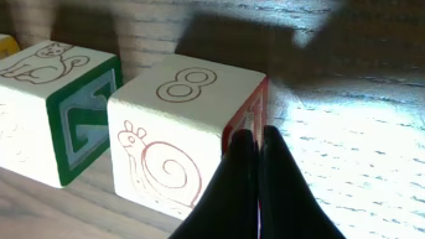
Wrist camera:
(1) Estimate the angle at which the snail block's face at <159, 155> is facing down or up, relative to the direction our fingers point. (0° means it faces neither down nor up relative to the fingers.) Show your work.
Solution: Normal (right, down, forward): x=-0.47, y=0.48, z=-0.75
Fingers: x=0.09, y=-0.63, z=0.77
Result: Up by 8°.
